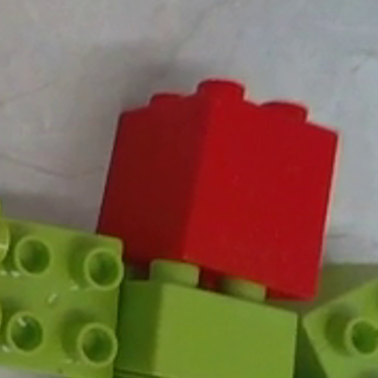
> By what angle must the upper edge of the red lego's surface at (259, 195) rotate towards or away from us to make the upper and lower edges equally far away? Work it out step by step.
Normal (right, down, forward): x=0.63, y=-0.08, z=-0.77
Result: turn it 6° towards us
